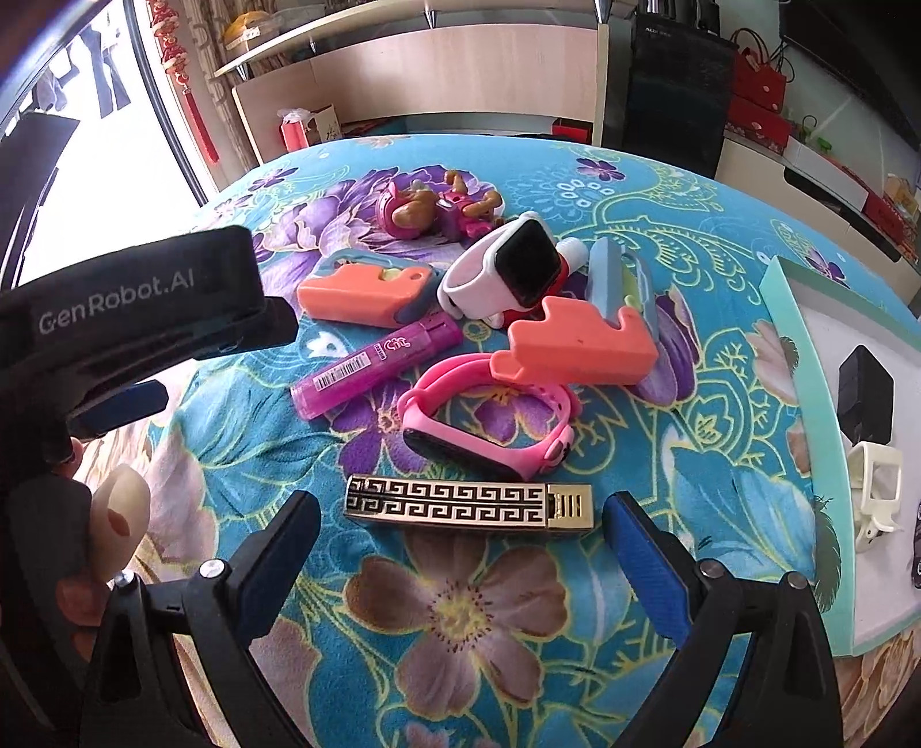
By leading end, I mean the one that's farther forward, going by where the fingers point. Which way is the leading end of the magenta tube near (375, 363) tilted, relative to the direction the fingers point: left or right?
Right.
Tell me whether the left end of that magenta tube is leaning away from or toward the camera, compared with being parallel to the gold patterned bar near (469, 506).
Toward.
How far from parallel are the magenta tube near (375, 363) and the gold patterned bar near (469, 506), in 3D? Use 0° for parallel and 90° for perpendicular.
36 deg.
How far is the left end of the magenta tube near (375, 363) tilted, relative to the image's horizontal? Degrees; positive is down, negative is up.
28
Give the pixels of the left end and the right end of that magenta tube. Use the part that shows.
(295, 408) and (457, 321)
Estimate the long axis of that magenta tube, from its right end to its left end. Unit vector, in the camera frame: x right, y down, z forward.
(-0.86, 0.46, -0.23)
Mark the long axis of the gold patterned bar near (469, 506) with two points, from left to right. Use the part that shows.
(345, 494) and (594, 509)
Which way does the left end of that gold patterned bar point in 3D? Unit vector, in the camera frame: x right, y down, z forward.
(-0.99, -0.04, 0.10)
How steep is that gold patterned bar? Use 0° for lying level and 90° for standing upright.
1 deg.
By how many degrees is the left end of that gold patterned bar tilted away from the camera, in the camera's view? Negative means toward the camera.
4
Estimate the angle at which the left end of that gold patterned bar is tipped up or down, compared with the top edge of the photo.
Up by 4 deg.
